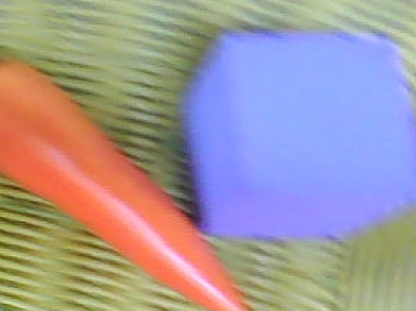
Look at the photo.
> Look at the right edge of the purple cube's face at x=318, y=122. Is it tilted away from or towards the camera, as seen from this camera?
away from the camera
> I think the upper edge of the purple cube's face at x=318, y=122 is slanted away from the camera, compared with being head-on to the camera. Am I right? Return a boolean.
true
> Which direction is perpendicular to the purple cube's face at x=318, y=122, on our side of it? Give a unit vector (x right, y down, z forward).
[0.29, -0.32, -0.90]
